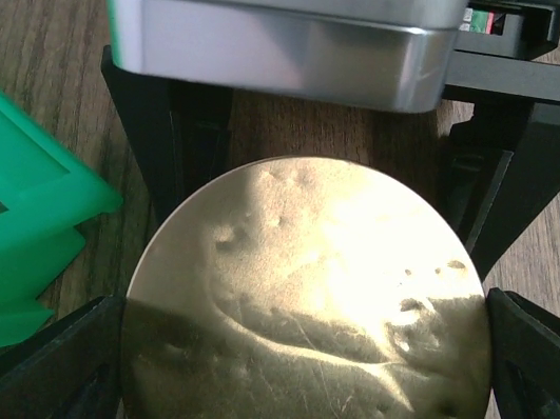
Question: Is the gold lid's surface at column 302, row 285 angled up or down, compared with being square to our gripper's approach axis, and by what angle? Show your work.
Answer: Normal (right, down, forward): [-0.03, -0.14, -0.99]
Fingers: [0.05, -0.50, 0.86]
Result: 38° up

